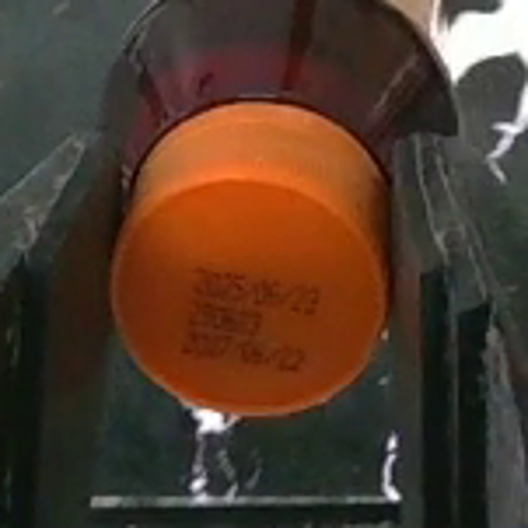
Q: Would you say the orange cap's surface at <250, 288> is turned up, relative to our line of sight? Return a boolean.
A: false
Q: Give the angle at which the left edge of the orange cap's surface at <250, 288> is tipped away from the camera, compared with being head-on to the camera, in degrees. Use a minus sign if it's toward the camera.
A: 7
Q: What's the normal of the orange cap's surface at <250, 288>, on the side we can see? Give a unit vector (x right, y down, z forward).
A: x=-0.10, y=0.46, z=-0.88
